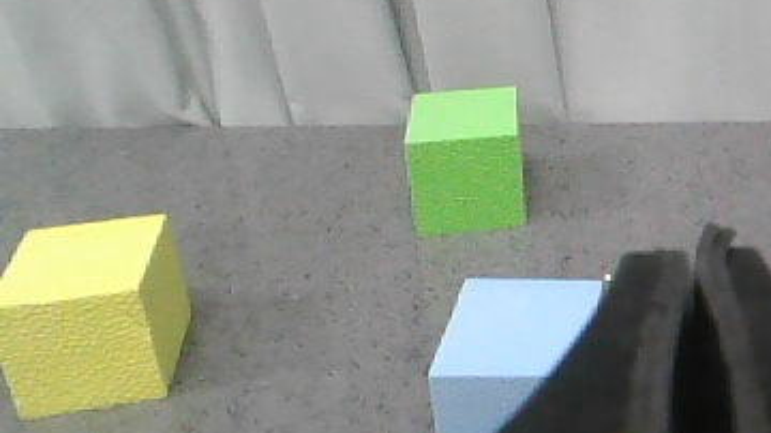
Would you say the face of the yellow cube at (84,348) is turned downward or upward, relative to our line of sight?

down

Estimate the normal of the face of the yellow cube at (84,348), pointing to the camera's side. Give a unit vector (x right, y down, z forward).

(0.02, 0.53, -0.85)

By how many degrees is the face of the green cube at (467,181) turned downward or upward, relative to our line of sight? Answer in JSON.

{"direction": "down", "degrees": 32}

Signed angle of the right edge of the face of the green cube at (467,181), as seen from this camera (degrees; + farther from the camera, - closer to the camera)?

0

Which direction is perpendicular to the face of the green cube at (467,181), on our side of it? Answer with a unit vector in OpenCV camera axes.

(-0.06, 0.56, -0.83)

